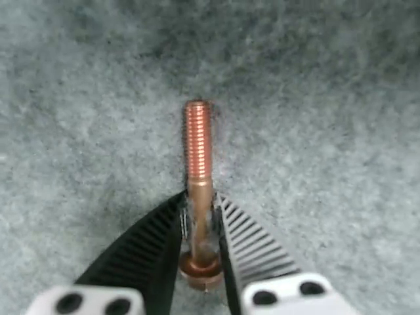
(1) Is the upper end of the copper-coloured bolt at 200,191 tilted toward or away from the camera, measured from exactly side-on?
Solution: Toward
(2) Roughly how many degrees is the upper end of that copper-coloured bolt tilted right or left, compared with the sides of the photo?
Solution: Left by 1°
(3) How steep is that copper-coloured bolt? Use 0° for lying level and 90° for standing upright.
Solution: 6°
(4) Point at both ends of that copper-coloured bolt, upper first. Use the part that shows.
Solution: 198,100 and 202,289
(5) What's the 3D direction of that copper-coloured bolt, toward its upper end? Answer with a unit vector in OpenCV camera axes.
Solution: x=-0.01, y=-0.98, z=-0.22
